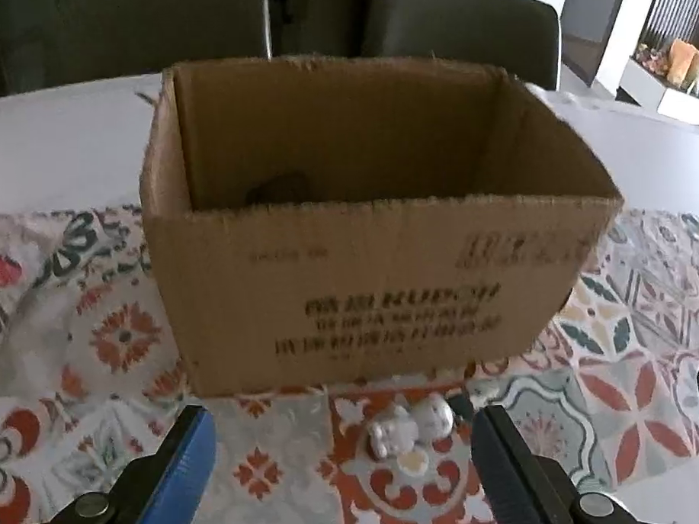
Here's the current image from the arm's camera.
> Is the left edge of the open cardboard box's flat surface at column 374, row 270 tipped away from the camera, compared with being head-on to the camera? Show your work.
Normal (right, down, forward): (0.18, 0.74, -0.64)
Result: No
